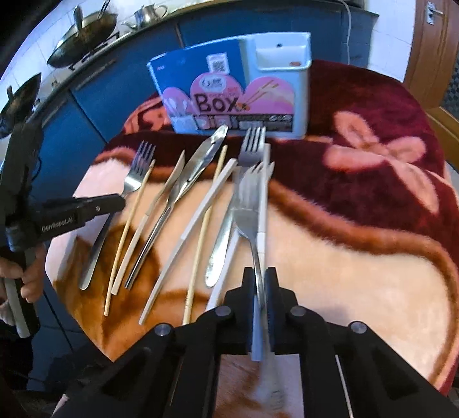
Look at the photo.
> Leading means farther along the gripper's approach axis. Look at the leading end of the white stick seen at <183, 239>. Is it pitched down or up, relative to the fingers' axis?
Up
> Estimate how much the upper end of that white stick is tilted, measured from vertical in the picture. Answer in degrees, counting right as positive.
30
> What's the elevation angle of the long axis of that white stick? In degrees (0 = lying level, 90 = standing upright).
4°
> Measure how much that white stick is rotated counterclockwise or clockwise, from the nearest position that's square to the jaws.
32° clockwise
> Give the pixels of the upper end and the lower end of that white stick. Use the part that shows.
<235, 159> and <139, 324>
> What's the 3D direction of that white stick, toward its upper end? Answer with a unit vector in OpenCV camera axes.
[0.50, -0.83, 0.26]
